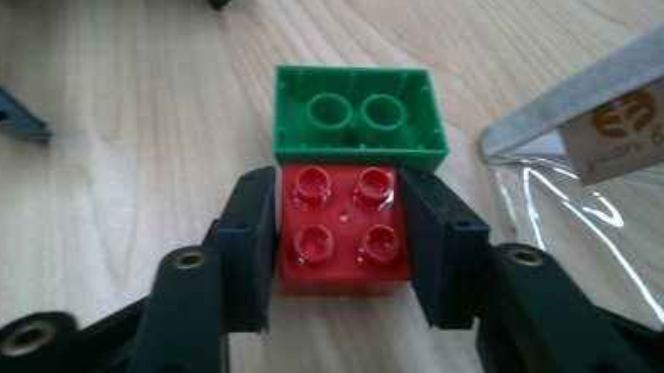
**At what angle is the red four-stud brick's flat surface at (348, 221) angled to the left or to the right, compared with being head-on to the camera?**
8° right.

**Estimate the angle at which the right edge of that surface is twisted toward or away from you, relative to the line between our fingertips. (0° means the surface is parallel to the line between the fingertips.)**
1° away.

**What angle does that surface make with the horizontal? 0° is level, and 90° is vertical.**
2°.

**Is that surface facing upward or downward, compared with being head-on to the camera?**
Up.

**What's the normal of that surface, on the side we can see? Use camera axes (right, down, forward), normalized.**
x=0.10, y=-0.43, z=-0.90

